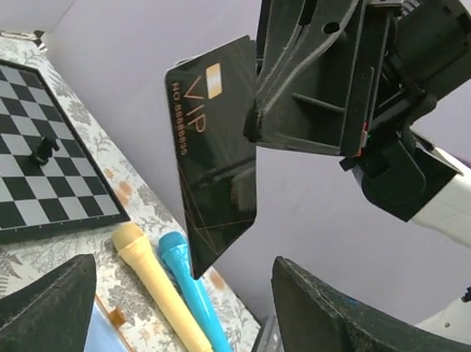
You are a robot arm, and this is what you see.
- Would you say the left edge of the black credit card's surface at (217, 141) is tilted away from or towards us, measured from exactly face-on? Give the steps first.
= Normal (right, down, forward): (0.83, 0.18, -0.52)
Result: towards us
